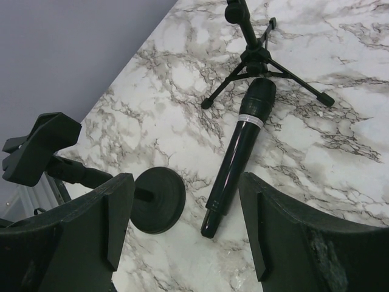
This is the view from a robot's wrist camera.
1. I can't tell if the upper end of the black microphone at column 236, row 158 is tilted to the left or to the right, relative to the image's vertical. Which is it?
right
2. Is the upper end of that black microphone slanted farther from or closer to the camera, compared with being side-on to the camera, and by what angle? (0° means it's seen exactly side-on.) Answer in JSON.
{"direction": "farther", "degrees": 7}
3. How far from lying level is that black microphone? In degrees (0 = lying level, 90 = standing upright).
4 deg
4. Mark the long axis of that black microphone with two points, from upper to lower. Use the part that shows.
column 267, row 79 and column 204, row 236
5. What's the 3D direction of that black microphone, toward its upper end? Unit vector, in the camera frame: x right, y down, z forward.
(0.39, -0.92, 0.10)
